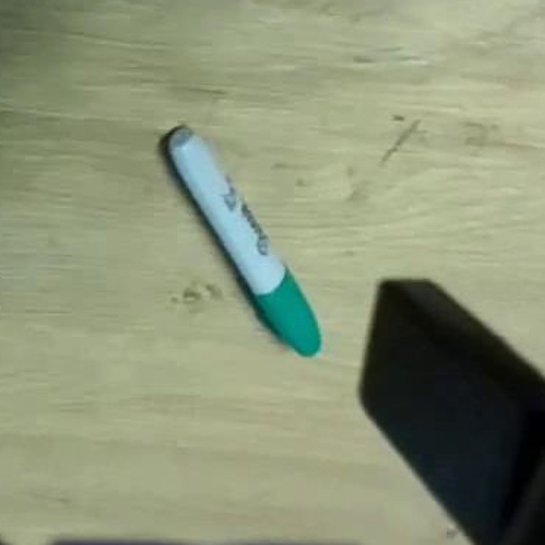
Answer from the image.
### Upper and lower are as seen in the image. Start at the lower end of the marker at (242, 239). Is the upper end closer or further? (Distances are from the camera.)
closer

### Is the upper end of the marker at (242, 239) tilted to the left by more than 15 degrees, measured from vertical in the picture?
yes

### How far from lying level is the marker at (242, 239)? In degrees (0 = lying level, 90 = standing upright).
1 degree

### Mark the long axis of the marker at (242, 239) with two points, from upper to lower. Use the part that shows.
(172, 130) and (315, 353)

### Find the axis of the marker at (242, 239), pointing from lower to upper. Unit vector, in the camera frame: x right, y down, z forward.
(-0.38, -0.64, -0.67)

